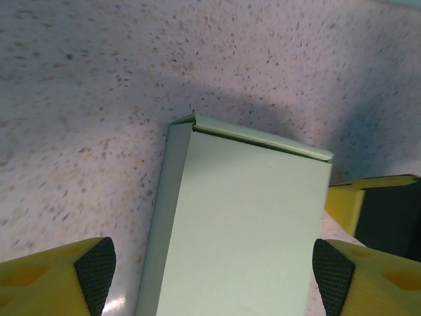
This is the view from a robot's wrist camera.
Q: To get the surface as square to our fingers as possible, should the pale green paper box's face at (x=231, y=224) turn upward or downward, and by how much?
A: turn it down by 23°
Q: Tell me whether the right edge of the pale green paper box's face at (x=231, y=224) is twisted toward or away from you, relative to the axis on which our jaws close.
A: away
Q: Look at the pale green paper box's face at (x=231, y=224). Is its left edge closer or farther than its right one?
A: closer
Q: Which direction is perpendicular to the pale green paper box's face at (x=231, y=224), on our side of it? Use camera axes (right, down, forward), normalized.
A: x=0.39, y=0.06, z=-0.92
